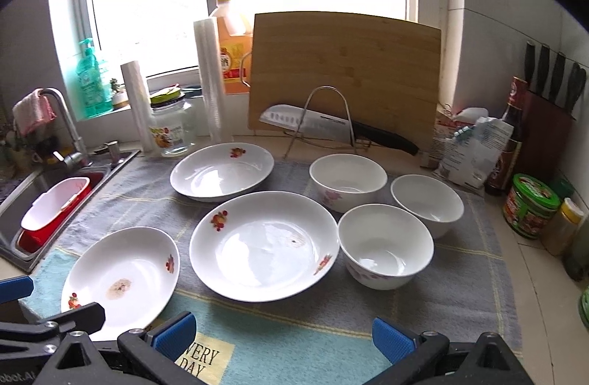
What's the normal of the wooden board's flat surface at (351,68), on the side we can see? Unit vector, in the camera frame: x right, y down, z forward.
[-0.22, 0.27, -0.94]
